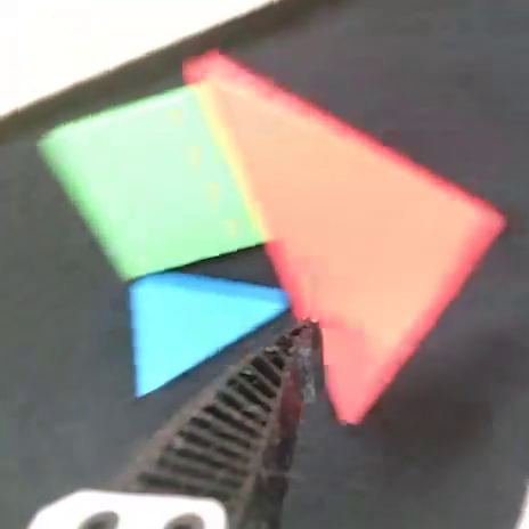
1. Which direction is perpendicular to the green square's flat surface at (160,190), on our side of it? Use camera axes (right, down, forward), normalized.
x=-0.08, y=0.45, z=-0.89
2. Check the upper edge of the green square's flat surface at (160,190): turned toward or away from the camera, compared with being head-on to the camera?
toward the camera
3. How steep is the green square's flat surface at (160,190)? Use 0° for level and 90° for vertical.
2 degrees
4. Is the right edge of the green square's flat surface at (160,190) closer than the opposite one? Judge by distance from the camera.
yes
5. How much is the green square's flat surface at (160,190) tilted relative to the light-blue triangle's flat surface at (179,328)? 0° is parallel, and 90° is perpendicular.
2 degrees
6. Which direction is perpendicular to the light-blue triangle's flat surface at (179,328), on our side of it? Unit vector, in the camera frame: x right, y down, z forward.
x=-0.11, y=0.42, z=-0.90
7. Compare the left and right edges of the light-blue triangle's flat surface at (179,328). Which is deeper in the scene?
the left edge
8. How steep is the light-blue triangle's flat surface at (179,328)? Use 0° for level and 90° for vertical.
1 degree
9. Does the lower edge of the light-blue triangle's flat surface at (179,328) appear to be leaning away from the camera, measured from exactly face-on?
yes
